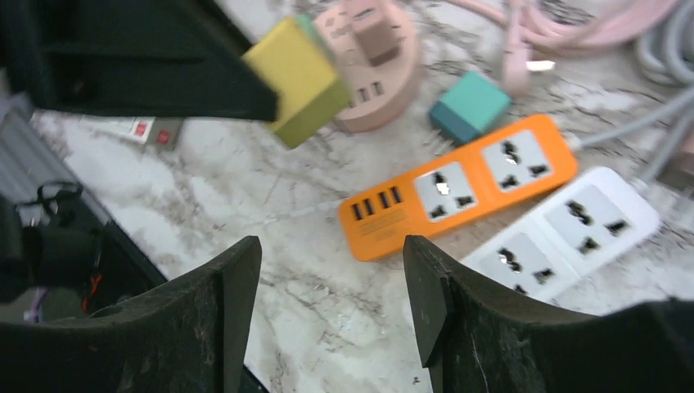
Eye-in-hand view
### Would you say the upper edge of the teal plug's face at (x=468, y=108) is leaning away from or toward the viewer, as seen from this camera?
away from the viewer

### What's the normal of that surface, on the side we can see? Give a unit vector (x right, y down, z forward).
(-0.34, -0.20, -0.92)

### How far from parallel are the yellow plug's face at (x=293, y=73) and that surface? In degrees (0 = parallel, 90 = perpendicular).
46 deg

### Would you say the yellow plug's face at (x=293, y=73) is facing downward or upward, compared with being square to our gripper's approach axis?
upward

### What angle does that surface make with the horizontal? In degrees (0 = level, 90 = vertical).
45 deg

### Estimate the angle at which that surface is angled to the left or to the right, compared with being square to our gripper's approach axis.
to the right by 7 deg

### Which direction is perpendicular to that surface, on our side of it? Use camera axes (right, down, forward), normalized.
(0.11, 0.44, -0.89)

